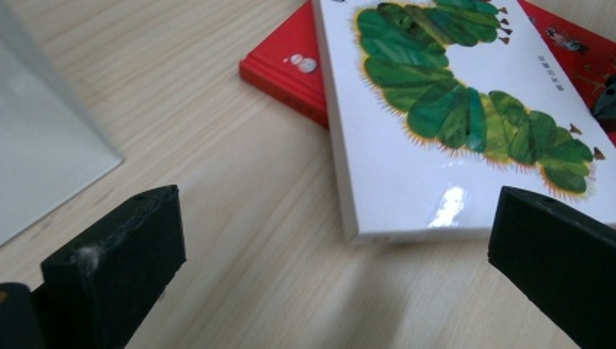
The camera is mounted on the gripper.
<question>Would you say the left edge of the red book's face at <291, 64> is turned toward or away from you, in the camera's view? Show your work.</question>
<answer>Normal (right, down, forward): [0.14, -0.44, -0.89]
Result: toward me</answer>
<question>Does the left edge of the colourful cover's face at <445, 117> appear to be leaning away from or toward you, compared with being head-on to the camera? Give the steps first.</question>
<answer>Normal (right, down, forward): [0.14, -0.49, -0.86]
Result: toward me</answer>
